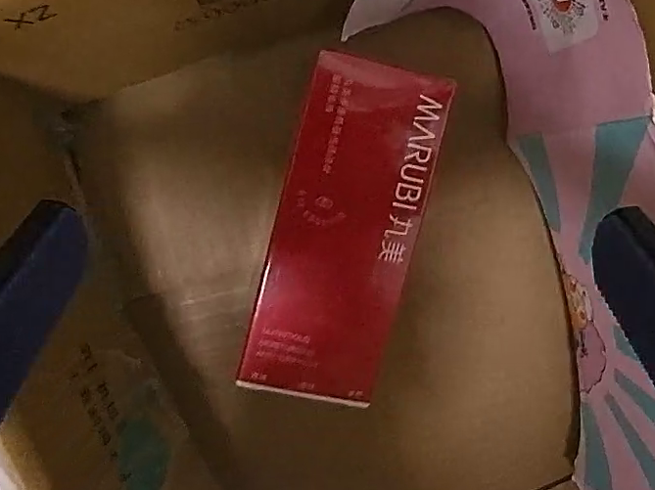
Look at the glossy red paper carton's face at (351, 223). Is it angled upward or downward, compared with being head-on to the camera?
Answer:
downward
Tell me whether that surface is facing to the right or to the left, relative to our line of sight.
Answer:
to the right
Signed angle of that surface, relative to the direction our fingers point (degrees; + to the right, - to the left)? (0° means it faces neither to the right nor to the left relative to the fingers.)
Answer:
7
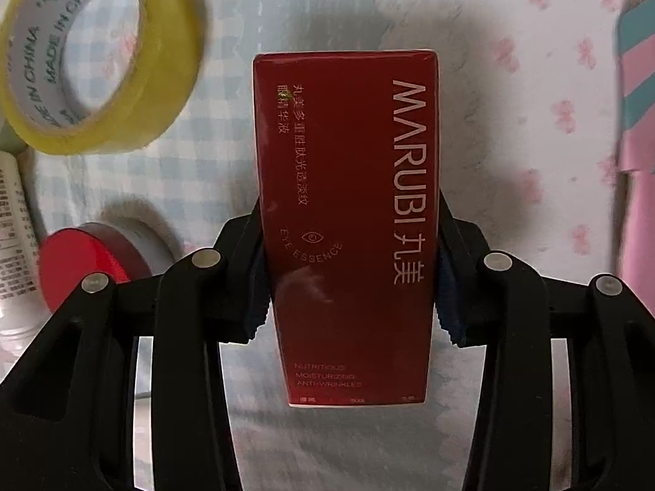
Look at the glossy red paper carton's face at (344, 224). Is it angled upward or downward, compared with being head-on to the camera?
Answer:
downward
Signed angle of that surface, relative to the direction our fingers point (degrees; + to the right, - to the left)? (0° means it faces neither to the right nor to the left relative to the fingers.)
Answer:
-1
